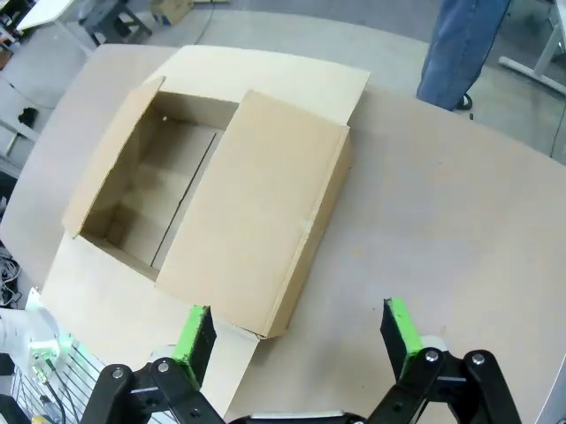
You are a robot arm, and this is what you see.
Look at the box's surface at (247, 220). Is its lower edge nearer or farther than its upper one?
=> nearer
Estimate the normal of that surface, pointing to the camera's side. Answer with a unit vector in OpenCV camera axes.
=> (0.07, -0.18, -0.98)
